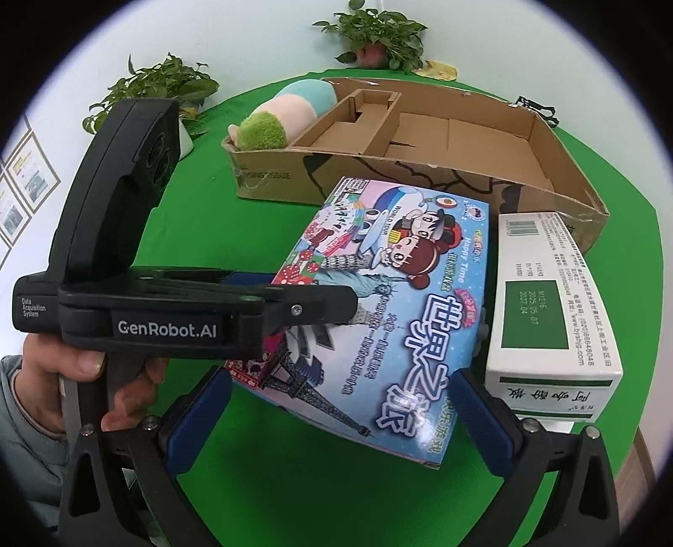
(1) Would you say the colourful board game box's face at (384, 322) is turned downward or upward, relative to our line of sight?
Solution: up
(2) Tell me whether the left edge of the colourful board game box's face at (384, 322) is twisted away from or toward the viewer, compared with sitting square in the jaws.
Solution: away
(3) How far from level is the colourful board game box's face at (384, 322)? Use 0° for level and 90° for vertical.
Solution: 2°
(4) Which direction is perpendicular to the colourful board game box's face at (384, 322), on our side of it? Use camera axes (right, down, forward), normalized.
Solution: x=-0.17, y=-0.59, z=-0.79
